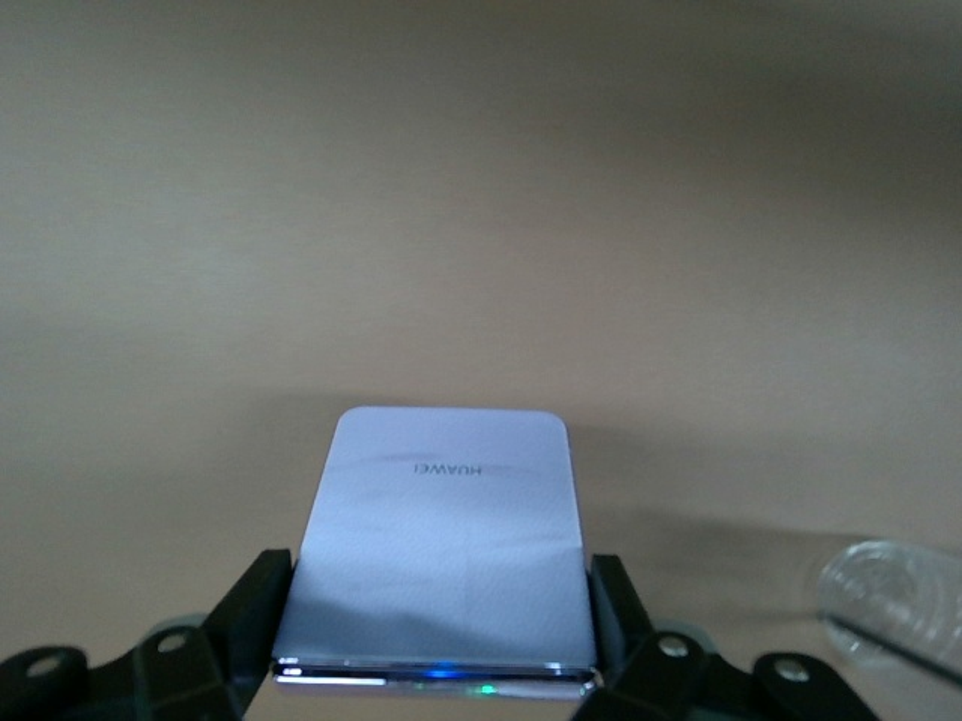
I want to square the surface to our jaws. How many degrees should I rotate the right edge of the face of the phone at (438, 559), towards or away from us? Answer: Turn it 2° towards us.
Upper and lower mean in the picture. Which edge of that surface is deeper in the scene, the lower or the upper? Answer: The upper edge.
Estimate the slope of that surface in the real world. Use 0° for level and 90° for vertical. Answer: 54°.
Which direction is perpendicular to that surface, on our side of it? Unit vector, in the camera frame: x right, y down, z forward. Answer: (0.02, -0.79, -0.62)
